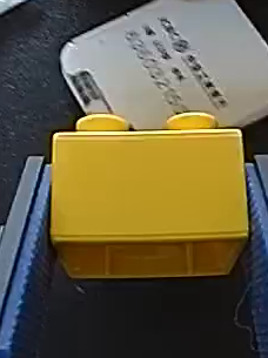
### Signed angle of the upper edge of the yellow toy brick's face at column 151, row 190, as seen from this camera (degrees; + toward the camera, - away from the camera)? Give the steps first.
Normal (right, down, forward): (-0.03, -0.31, -0.95)
Result: -17

